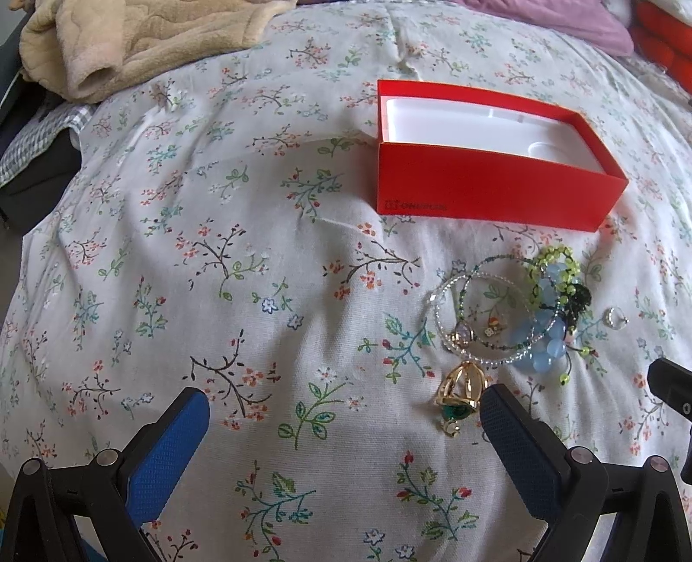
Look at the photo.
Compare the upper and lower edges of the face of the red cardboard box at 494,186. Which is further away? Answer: The lower edge.
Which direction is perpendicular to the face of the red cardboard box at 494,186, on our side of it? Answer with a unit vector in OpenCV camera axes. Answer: x=-0.07, y=0.84, z=-0.53
